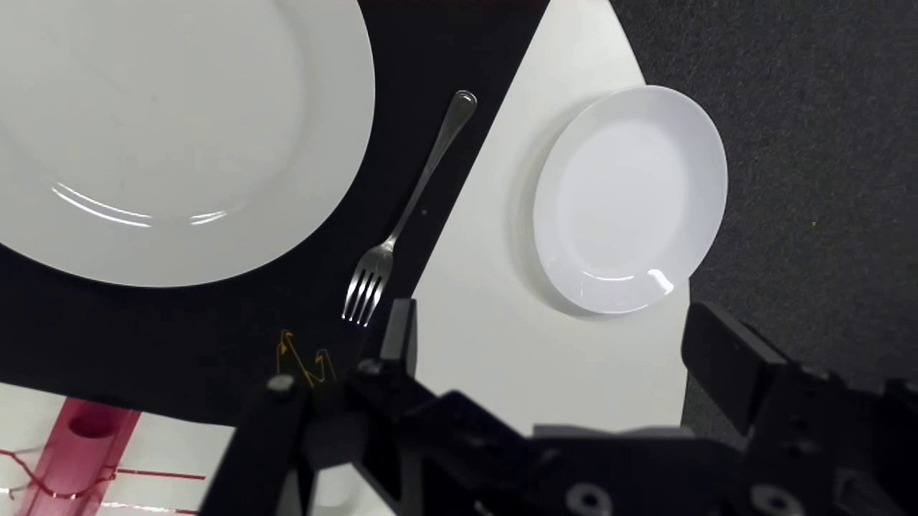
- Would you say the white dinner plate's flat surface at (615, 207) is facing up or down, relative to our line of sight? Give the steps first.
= Normal (right, down, forward): [0.33, 0.27, -0.90]
Result: Down
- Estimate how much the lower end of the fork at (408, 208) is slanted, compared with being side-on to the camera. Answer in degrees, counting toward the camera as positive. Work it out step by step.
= Ends: lower (347, 321); upper (470, 92)
Axis, upper to lower (right, down, forward): [-0.48, 0.88, 0.05]
Result: -1
